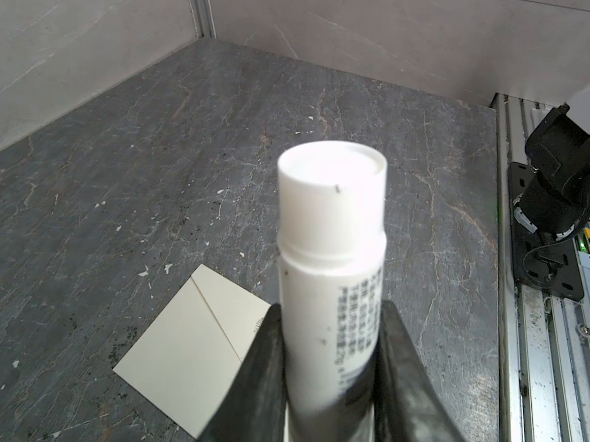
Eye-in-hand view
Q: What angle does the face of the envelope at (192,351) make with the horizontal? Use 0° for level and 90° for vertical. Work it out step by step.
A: Normal (right, down, forward): x=-0.04, y=-0.59, z=-0.81
Up: x=-0.03, y=-0.60, z=-0.80
Result: 1 deg
